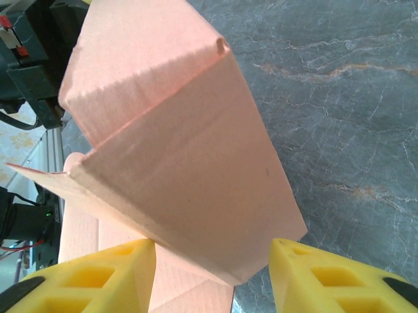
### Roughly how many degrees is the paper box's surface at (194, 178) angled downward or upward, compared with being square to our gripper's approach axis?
Downward by 8°.

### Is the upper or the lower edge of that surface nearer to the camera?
The upper edge.

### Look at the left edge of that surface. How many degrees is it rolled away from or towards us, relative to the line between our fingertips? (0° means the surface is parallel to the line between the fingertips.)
Towards us by 25°.

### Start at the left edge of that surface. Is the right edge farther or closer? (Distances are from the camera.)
Farther.

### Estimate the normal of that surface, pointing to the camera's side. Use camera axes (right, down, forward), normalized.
(0.42, 0.51, -0.75)

